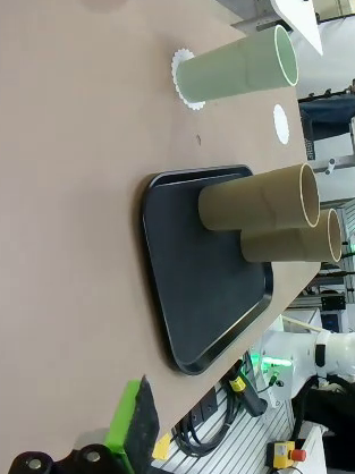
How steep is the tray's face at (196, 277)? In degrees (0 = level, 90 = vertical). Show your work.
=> Normal (right, down, forward): [0.81, -0.09, -0.58]
Up: [0.81, -0.10, -0.57]
Result: 0 deg.
